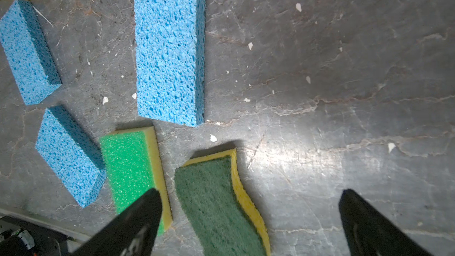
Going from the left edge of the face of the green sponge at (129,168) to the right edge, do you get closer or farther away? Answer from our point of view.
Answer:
closer
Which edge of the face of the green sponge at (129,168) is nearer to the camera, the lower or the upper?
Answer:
upper
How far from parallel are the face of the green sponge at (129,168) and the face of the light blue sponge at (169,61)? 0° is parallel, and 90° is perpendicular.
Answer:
1 deg
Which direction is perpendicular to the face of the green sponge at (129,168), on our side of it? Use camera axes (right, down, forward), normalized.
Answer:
x=-0.41, y=0.29, z=-0.86
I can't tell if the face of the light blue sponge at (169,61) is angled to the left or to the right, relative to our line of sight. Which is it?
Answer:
left
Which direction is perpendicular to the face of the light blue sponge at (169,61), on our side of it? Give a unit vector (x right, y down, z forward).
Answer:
x=-0.43, y=0.29, z=-0.85
